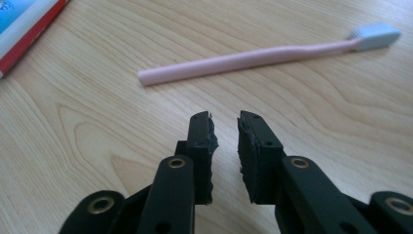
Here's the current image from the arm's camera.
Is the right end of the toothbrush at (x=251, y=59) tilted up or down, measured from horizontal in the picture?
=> Up
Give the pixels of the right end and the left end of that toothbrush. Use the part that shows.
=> (x=400, y=35) and (x=138, y=78)
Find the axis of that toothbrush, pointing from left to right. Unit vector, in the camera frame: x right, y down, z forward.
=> (0.99, -0.14, -0.07)
